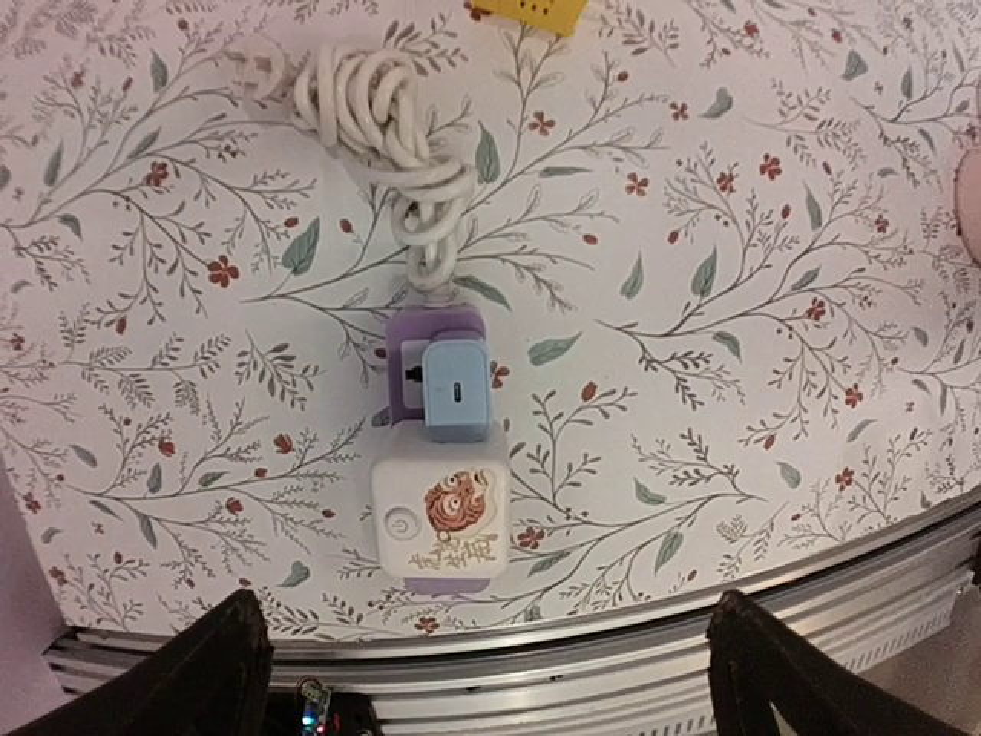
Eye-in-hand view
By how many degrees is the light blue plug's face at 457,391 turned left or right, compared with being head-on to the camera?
0°
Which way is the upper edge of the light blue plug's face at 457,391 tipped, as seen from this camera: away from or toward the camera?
toward
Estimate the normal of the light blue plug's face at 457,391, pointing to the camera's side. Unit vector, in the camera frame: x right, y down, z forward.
x=0.06, y=0.15, z=-0.99
